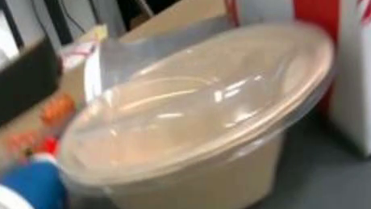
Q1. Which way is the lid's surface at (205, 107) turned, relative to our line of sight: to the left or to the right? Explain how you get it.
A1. Normal (right, down, forward): [-0.35, -0.87, -0.36]
Result: left

